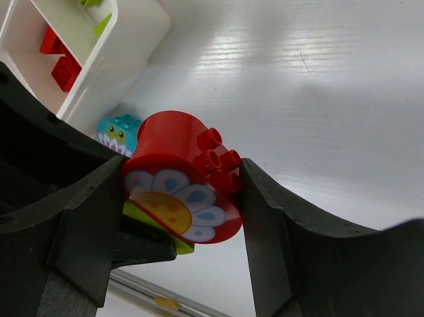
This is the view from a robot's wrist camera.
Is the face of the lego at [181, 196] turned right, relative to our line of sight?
No.
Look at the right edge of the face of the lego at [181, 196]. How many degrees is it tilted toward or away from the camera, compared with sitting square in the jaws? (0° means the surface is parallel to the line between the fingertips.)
7 deg toward the camera.
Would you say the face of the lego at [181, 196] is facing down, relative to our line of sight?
Yes.
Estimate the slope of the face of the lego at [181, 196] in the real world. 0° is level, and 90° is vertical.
29 deg.
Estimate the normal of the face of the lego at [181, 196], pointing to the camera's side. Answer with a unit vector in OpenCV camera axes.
x=-0.09, y=0.62, z=-0.78
